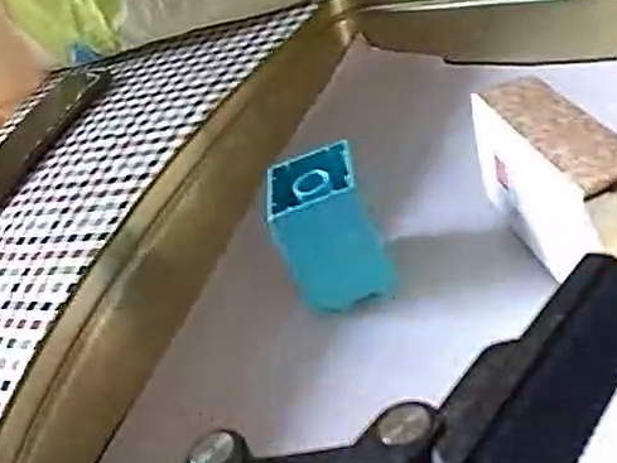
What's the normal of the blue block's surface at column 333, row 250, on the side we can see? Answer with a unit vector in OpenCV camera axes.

(0.00, 0.57, -0.82)

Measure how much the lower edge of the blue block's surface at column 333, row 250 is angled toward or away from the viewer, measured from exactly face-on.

36° away from the viewer

